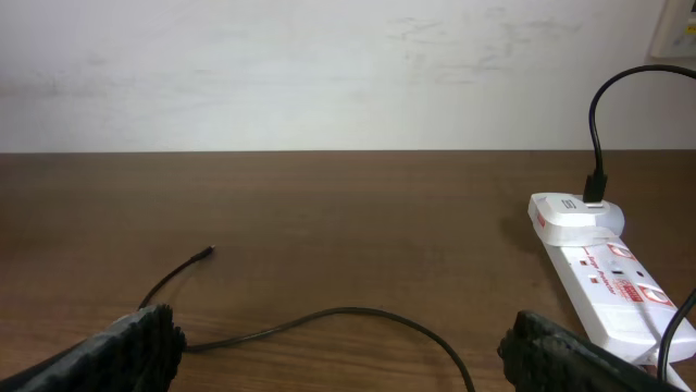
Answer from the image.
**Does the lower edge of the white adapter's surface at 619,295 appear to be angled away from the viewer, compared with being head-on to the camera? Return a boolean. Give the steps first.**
Normal (right, down, forward): (-0.08, -0.86, -0.51)
Result: false

